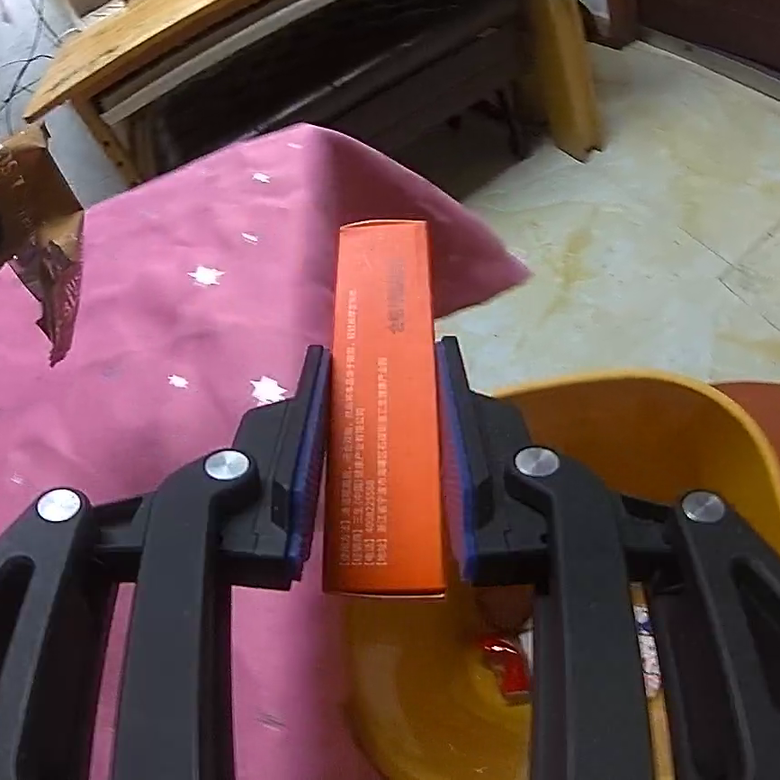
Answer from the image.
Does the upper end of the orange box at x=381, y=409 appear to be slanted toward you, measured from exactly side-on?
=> No.
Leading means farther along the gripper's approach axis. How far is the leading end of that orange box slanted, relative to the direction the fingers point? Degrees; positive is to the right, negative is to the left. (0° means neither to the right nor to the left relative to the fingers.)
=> 0
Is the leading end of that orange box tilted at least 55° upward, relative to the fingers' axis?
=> No.
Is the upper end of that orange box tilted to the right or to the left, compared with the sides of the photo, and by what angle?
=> 0°.
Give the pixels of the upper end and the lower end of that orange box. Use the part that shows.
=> x=381, y=220 and x=382, y=596
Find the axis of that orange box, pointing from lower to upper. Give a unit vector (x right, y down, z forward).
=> x=-0.01, y=-0.89, z=0.46
